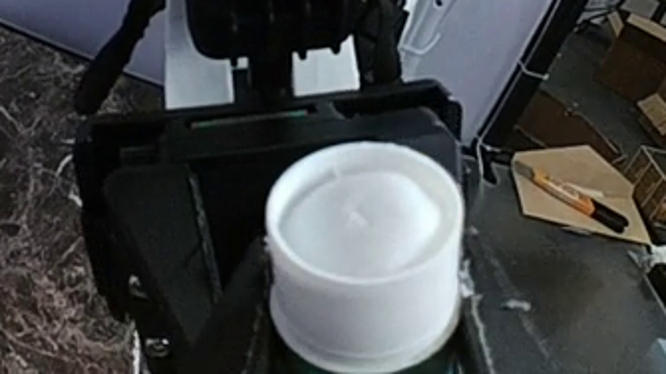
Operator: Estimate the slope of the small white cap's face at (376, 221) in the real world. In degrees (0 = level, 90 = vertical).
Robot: 37°.
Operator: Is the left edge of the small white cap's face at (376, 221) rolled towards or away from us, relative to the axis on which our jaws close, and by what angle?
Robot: Away by 2°.
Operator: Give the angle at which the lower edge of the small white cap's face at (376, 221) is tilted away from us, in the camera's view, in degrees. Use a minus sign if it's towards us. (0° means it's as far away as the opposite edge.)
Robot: -21
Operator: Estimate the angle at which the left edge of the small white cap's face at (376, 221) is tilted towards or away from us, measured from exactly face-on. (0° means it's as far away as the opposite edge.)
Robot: Away by 1°.
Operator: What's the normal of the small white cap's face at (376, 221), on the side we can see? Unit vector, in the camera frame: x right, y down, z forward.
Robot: (-0.07, -0.41, -0.91)
